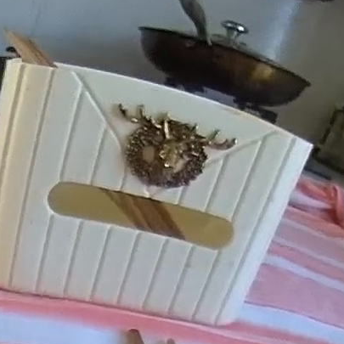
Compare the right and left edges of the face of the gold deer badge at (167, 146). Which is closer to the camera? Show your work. Normal (right, down, forward): x=0.19, y=0.24, z=-0.95
Result: Left.
